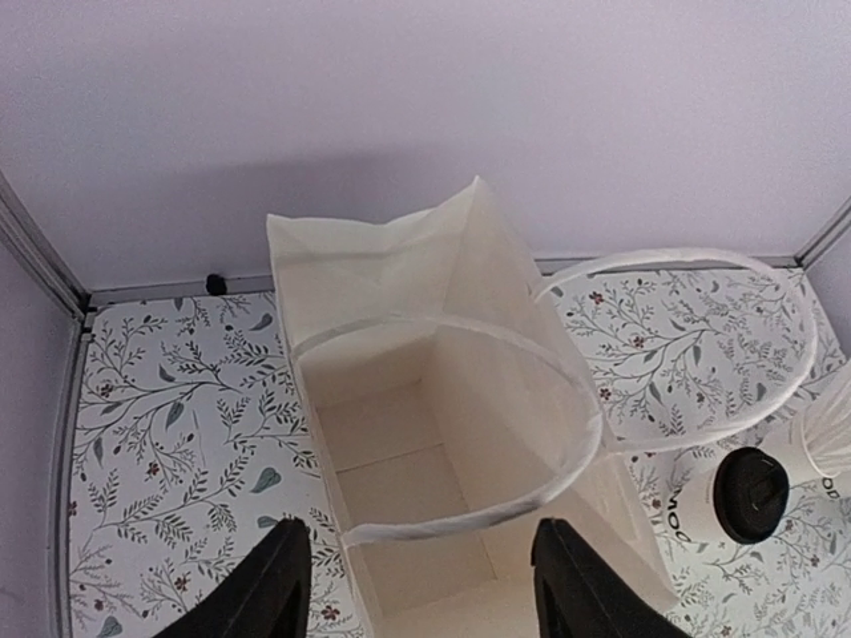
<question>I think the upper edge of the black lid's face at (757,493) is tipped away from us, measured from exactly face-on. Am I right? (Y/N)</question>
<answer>Y</answer>
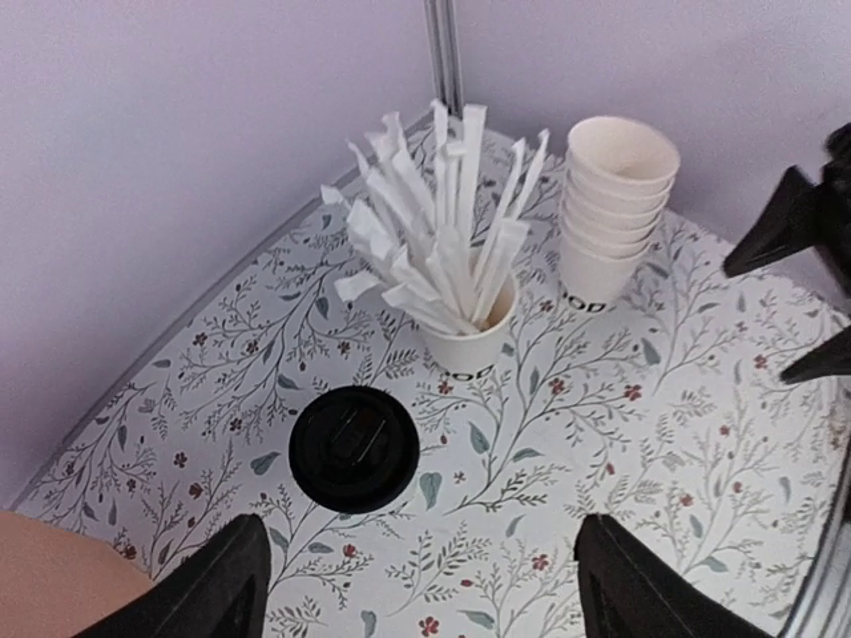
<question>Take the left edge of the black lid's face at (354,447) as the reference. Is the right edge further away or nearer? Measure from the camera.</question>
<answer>nearer</answer>
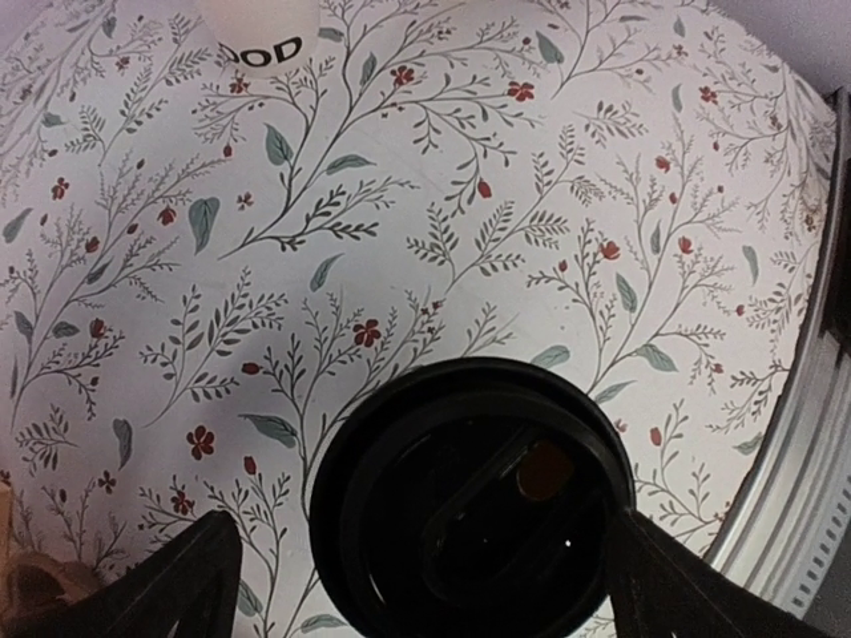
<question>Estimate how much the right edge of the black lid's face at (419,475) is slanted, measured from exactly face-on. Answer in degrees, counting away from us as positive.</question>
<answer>2</answer>
